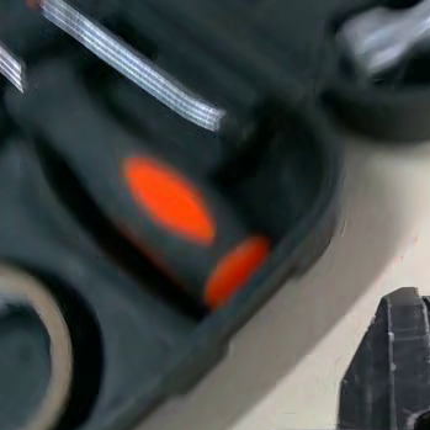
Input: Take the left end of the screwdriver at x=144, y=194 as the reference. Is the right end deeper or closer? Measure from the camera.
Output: Closer.
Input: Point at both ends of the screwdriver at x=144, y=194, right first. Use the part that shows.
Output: x=243, y=284 and x=18, y=80
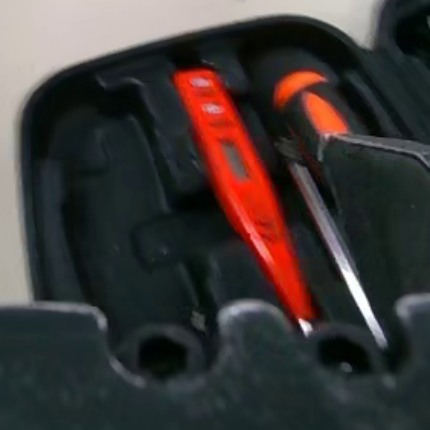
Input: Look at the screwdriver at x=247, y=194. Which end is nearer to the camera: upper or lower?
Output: Lower.
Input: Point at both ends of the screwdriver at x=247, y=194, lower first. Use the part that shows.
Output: x=311, y=332 and x=188, y=67
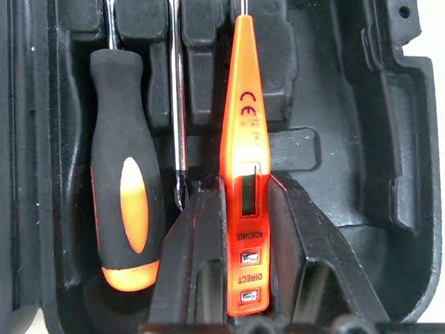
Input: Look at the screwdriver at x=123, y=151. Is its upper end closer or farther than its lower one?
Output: Farther.
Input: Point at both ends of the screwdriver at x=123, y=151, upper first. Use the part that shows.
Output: x=112, y=0 and x=135, y=290
